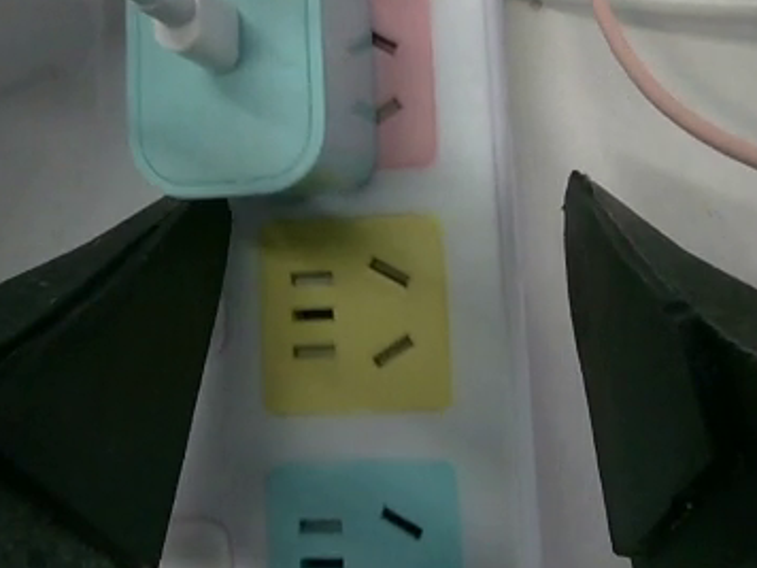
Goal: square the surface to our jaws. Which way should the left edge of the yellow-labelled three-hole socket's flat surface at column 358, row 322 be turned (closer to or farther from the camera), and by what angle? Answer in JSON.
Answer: {"turn": "closer", "degrees": 4}
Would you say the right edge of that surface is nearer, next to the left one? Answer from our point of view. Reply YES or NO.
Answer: YES
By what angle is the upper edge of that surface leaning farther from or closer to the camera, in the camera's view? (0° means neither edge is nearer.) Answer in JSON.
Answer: {"direction": "closer", "degrees": 7}
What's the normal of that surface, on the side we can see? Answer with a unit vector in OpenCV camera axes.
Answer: [-0.13, 0.09, -0.99]
